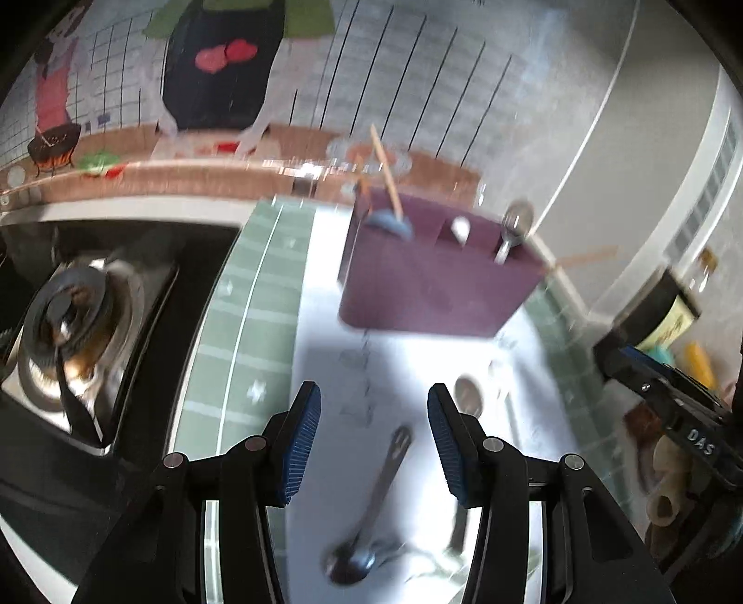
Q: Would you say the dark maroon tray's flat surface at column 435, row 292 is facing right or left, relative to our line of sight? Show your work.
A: Normal (right, down, forward): [0.10, 0.73, -0.68]
Result: Right
